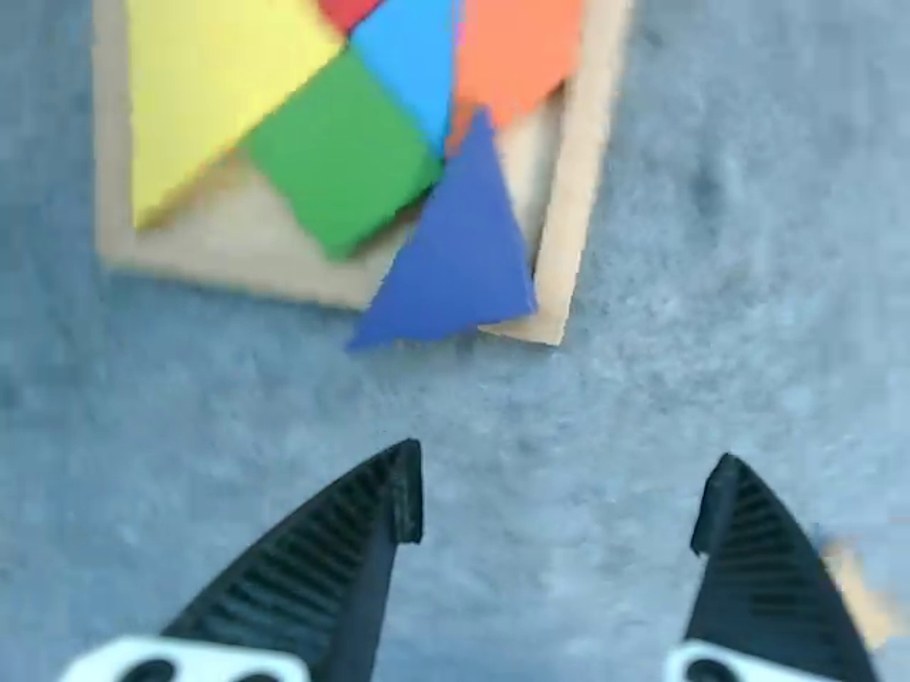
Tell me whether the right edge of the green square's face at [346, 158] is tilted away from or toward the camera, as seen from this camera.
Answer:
toward
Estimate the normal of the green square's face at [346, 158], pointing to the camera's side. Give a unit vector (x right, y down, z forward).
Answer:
(-0.12, 0.28, -0.95)
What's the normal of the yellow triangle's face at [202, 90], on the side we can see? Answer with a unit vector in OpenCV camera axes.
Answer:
(-0.13, 0.29, -0.95)
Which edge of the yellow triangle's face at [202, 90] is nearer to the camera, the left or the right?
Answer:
right
